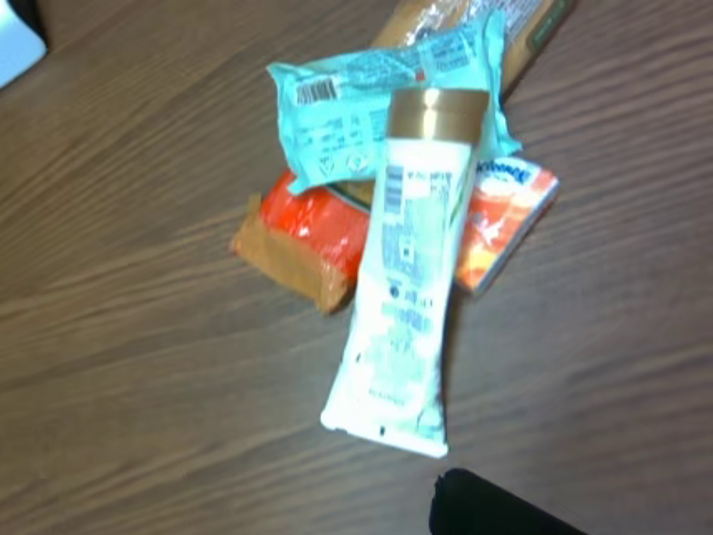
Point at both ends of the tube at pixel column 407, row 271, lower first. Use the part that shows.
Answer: column 374, row 441 and column 441, row 89
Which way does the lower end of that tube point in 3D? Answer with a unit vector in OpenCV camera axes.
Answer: (-0.13, 0.94, 0.32)
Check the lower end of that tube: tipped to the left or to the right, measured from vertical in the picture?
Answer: left
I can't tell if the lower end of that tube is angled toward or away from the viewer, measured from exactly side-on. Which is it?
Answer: away
